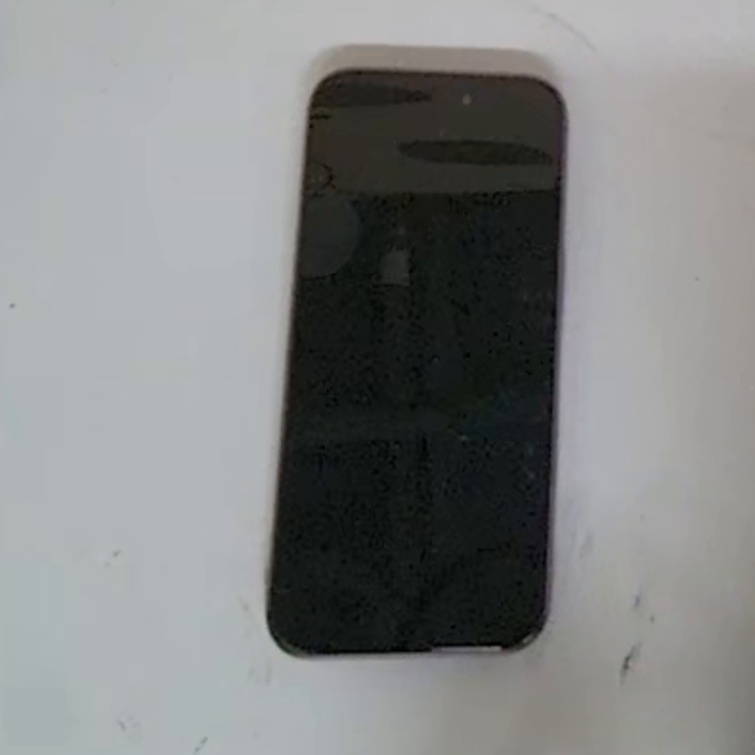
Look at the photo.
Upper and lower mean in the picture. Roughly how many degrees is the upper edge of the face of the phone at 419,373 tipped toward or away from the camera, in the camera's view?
Away by 7°.
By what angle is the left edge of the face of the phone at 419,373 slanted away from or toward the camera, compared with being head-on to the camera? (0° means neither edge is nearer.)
Away by 7°.
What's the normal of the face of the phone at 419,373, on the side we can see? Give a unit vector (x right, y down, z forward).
(-0.15, -0.11, -0.98)
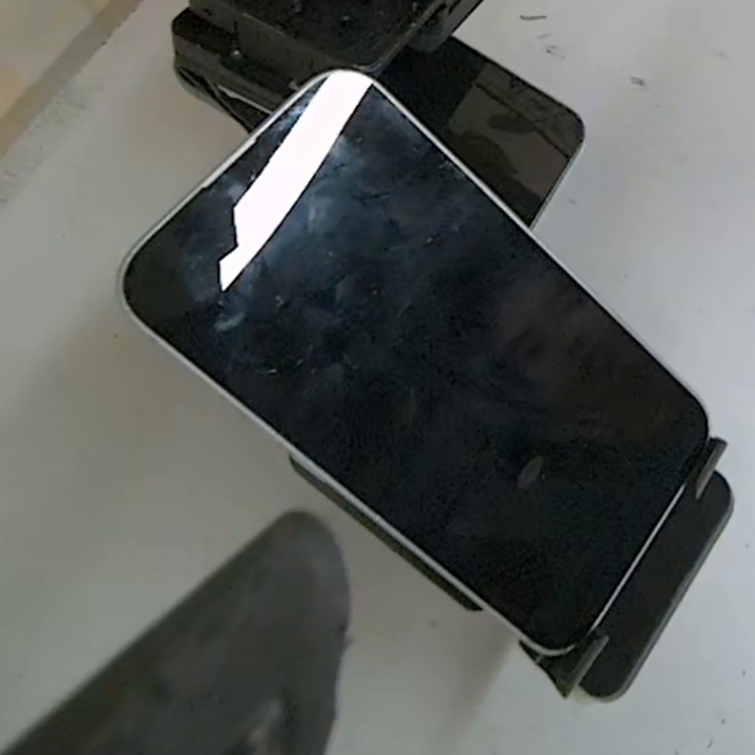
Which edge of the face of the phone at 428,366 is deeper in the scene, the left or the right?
Right.
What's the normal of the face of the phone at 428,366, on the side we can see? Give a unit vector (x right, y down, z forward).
(0.16, 0.13, -0.98)
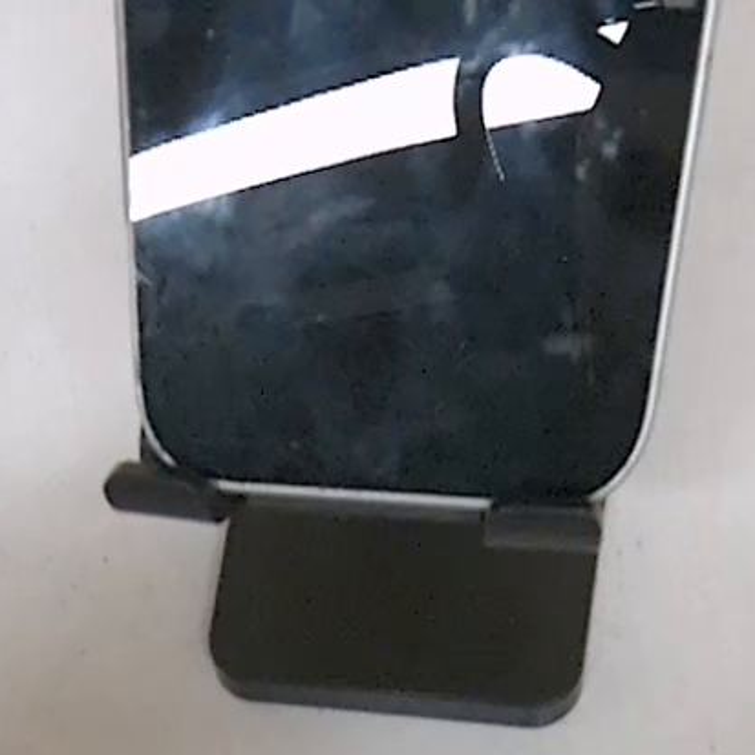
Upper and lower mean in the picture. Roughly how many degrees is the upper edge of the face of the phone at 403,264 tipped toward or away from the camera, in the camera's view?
Toward by 2°.
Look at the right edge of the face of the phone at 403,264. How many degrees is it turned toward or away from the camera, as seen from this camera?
Toward by 9°.
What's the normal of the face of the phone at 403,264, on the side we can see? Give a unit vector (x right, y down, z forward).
(-0.18, 0.10, -0.98)
